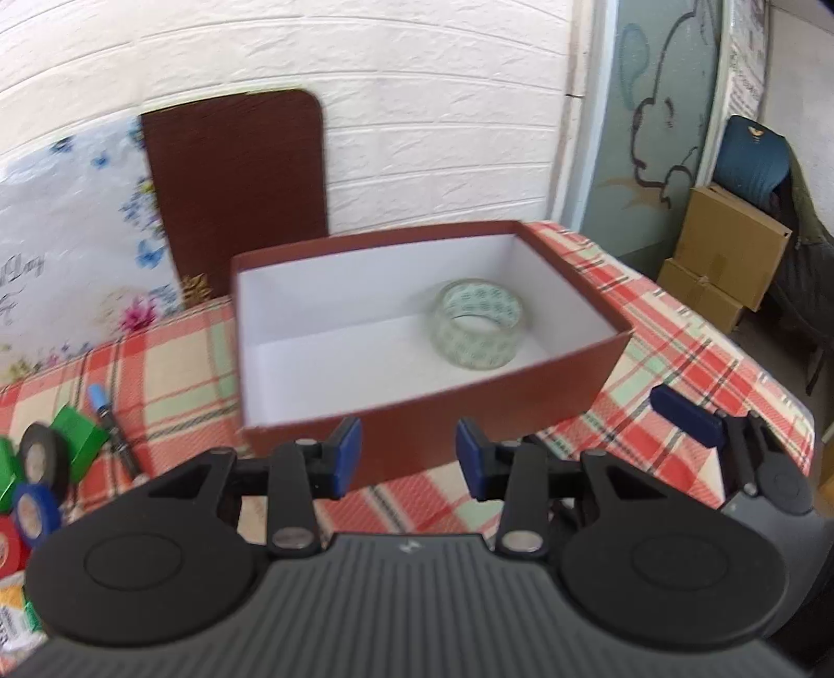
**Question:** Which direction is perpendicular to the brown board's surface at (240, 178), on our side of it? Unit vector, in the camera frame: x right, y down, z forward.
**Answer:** [0.56, 0.52, -0.65]

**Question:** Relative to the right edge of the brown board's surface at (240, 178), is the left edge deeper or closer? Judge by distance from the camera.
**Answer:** Closer.

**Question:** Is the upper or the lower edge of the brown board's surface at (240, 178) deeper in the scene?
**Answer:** The lower edge.

